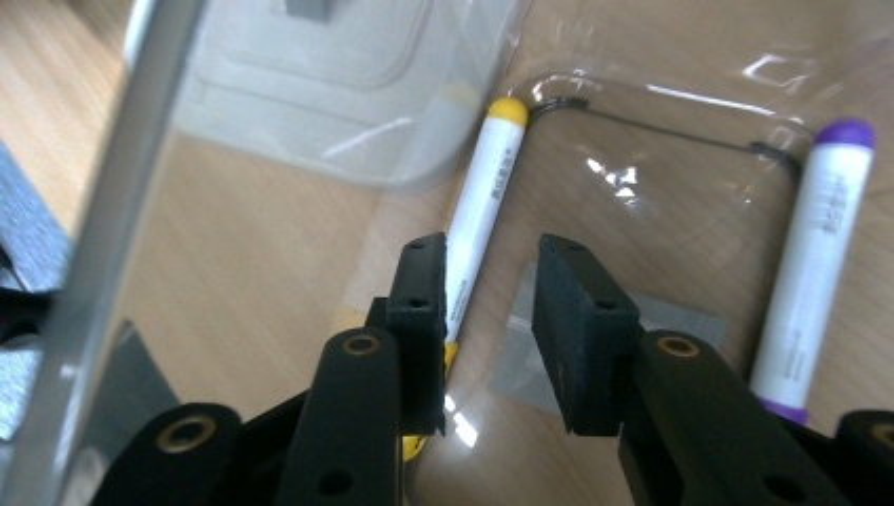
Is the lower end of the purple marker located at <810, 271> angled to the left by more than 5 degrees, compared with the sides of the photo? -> Yes
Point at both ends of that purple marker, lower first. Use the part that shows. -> <771, 413> and <853, 119>
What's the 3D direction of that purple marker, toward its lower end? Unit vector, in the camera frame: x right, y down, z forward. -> x=-0.27, y=0.96, z=-0.01
